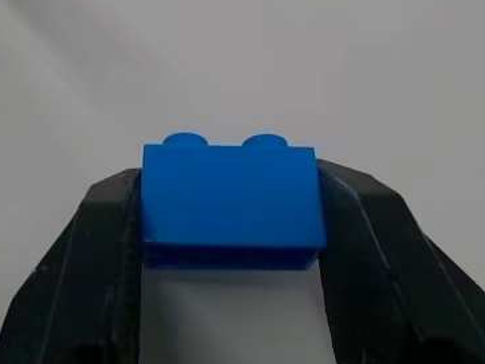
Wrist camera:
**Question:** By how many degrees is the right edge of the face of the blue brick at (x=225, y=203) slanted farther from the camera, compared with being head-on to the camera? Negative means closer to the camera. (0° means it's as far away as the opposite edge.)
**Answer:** 5

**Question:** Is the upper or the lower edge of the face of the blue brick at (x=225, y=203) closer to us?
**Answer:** Lower

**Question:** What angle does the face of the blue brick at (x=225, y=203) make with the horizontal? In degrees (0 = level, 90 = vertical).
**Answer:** 9°

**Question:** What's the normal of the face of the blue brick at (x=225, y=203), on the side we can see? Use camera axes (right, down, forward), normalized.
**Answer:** (0.11, -0.37, -0.92)

